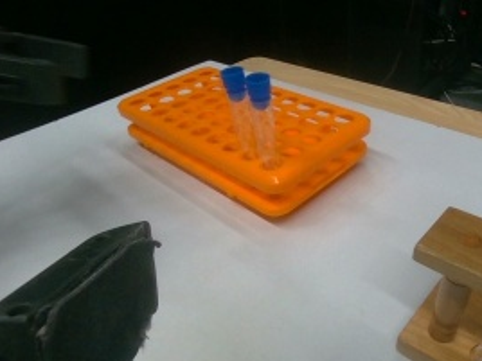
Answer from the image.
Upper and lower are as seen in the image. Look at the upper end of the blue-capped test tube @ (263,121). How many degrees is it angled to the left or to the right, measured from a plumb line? 1 degree to the right.
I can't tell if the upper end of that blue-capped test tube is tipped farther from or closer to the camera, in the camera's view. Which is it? Closer to the camera.
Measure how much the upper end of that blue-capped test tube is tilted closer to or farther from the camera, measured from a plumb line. 5 degrees closer to the camera.
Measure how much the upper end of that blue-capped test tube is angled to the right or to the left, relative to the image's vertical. 8 degrees to the left.
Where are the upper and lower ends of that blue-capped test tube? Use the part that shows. (256,72) and (269,168)
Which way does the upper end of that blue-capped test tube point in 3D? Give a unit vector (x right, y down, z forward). x=-0.15, y=-0.76, z=-0.63
